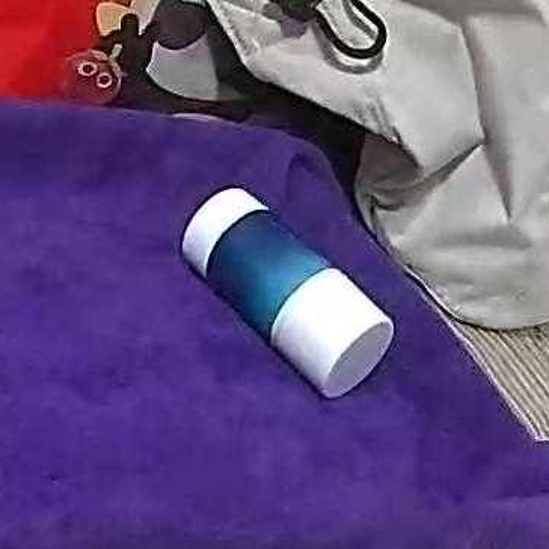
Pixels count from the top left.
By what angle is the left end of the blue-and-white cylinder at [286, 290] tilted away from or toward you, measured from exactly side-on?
away from me by 24 degrees

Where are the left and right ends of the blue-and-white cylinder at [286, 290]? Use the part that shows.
[197, 208] and [369, 376]

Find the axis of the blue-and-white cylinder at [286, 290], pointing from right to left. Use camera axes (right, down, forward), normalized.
x=-0.66, y=-0.62, z=0.42

